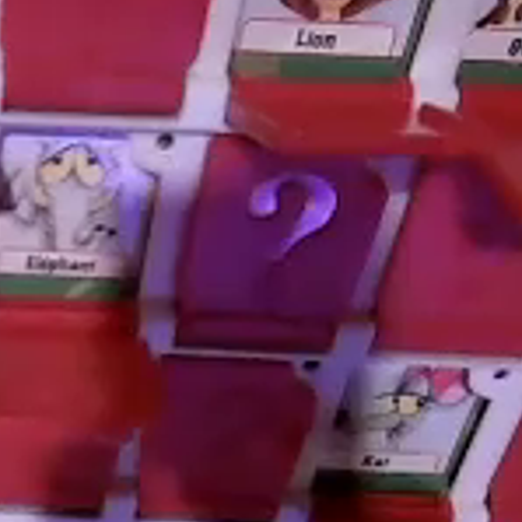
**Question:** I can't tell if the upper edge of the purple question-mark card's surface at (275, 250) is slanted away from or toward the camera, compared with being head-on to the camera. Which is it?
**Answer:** toward

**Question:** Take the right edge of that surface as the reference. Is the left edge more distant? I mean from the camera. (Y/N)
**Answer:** N

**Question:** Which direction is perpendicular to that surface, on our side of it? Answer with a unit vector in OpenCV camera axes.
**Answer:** x=0.18, y=0.53, z=-0.83

